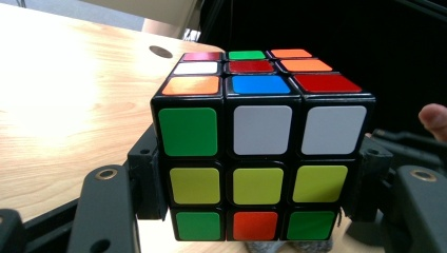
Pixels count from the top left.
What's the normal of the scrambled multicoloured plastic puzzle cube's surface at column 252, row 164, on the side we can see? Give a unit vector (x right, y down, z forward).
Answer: [-0.03, 0.44, -0.90]
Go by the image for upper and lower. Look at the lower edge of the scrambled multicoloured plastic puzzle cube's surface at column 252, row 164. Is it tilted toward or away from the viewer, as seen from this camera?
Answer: Away.
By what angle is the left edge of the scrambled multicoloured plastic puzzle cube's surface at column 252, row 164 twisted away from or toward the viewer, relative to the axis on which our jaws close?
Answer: Away by 2°.
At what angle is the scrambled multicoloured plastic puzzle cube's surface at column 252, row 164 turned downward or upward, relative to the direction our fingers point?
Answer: Down by 8°.
